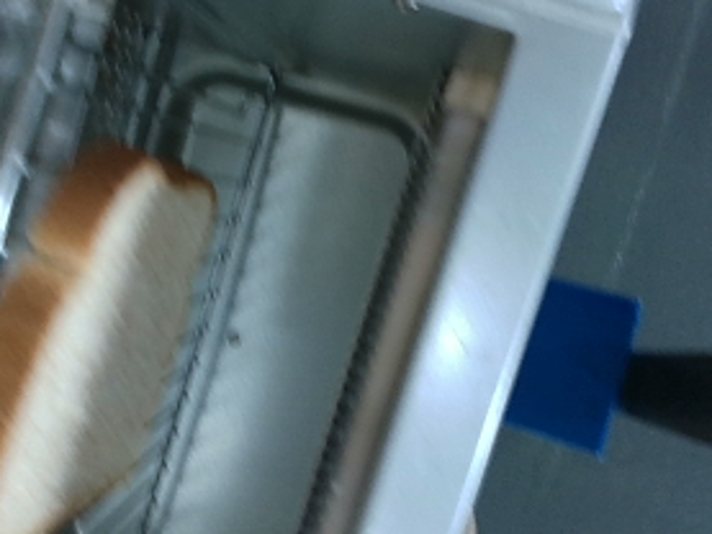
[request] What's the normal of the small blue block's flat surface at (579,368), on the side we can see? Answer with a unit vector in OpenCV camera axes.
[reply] [-0.28, -0.24, -0.93]
